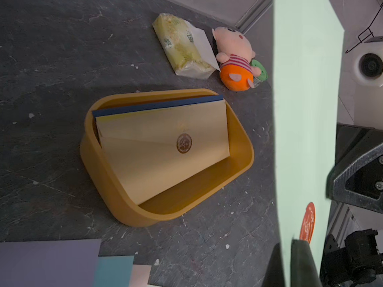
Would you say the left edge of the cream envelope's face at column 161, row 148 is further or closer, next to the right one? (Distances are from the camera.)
Closer
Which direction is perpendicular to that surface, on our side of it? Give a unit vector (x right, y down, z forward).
[0.70, 0.08, -0.71]
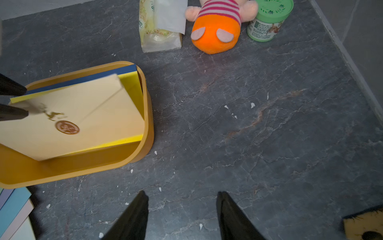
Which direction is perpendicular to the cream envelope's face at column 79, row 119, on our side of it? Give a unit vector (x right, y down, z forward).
[0.16, 0.63, -0.76]
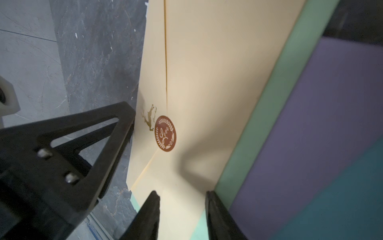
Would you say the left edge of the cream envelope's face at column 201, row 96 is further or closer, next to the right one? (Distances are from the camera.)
Further
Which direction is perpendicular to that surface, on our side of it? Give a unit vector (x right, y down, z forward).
[-0.57, 0.18, -0.80]
